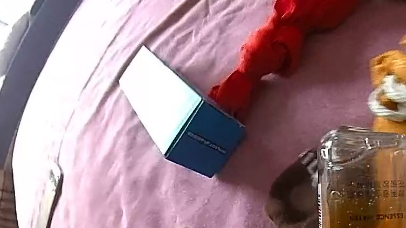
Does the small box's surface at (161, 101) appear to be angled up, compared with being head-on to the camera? yes
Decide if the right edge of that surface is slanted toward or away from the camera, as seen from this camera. toward the camera
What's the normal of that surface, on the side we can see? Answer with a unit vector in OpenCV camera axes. x=-0.72, y=-0.43, z=-0.55
